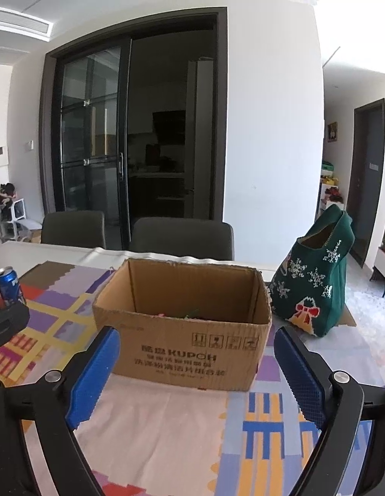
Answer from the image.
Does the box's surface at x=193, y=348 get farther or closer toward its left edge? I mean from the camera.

farther

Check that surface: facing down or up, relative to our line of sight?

down

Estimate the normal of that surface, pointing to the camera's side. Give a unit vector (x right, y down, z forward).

(-0.15, 0.40, -0.90)

